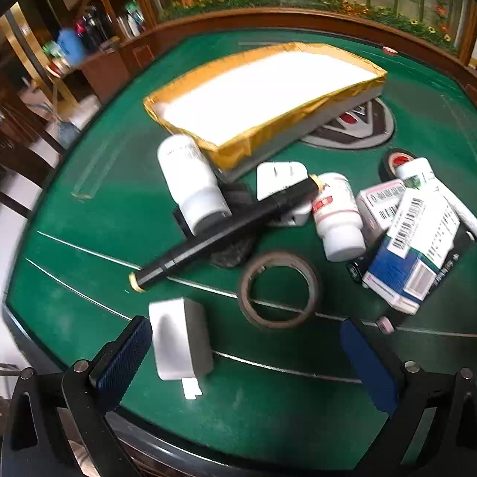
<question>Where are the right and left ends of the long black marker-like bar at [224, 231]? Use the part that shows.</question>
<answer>[321, 182] and [130, 285]</answer>
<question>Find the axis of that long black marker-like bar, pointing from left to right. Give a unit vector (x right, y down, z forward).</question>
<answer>x=0.88, y=-0.47, z=0.00</answer>
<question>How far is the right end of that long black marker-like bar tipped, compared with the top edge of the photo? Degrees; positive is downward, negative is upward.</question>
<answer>-28</answer>
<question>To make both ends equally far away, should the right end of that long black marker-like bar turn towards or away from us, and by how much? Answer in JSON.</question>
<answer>{"turn": "away", "degrees": 3}</answer>
